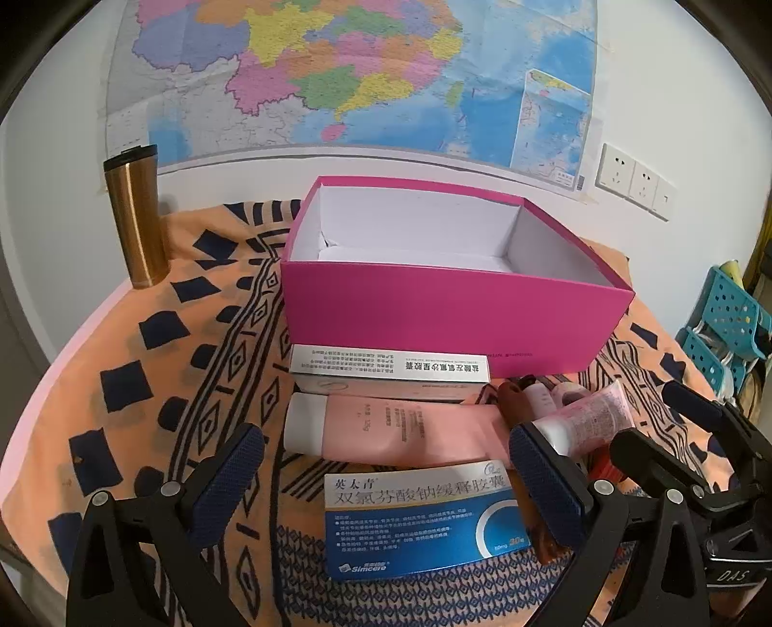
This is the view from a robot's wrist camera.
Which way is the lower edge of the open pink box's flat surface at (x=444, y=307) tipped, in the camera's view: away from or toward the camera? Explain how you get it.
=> Normal (right, down, forward): x=0.00, y=0.64, z=-0.77
Result: Away from the camera
